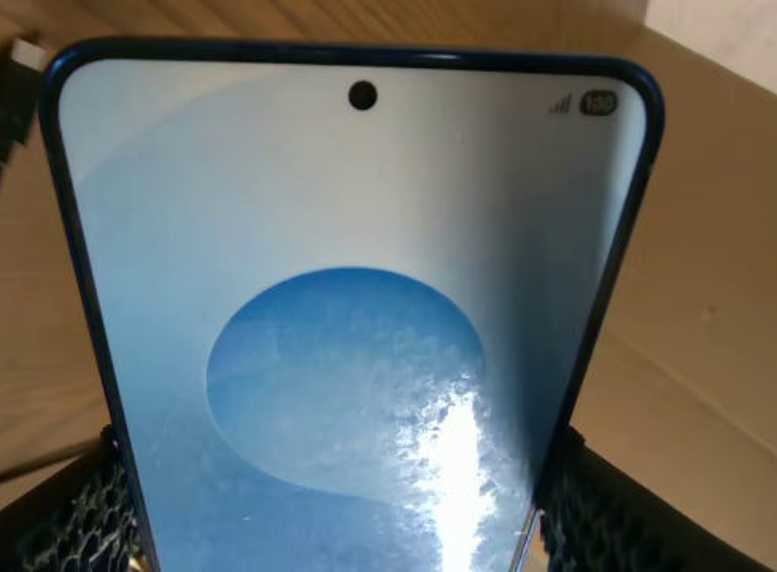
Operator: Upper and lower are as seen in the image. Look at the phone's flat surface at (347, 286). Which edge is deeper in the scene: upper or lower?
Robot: Lower.
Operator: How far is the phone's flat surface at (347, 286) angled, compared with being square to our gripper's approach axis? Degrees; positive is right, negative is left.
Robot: 2
